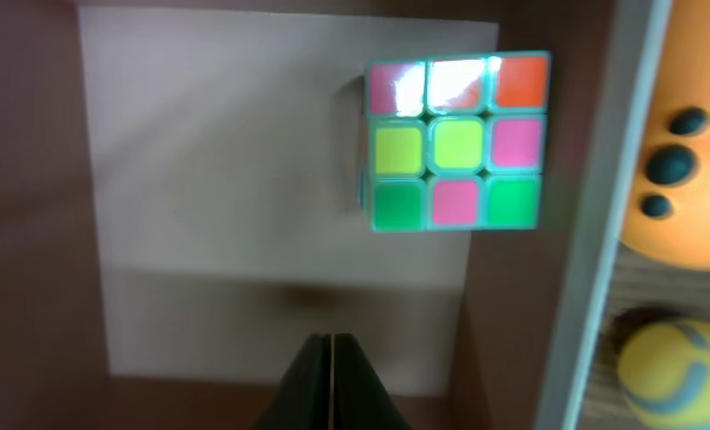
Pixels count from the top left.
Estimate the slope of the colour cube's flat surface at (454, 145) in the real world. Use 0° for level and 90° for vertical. 1 degree
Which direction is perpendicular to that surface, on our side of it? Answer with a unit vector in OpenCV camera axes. x=0.04, y=0.24, z=-0.97
